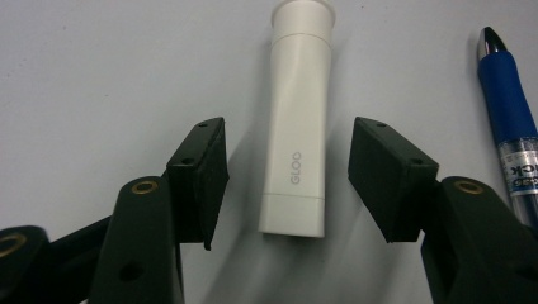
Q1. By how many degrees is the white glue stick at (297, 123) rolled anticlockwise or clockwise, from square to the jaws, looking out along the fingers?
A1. clockwise by 6°

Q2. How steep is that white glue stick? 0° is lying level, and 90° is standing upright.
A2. 3°

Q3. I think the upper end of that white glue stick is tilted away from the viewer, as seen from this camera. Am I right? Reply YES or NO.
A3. YES

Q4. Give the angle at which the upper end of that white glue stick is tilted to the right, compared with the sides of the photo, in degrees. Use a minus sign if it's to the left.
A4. 3

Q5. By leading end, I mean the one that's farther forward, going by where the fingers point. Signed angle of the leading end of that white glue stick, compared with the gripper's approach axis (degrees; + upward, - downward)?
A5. 55

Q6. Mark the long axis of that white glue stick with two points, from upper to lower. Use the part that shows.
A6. (305, 0) and (291, 235)

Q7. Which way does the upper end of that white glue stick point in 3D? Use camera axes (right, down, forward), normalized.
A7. x=0.09, y=-0.95, z=0.29

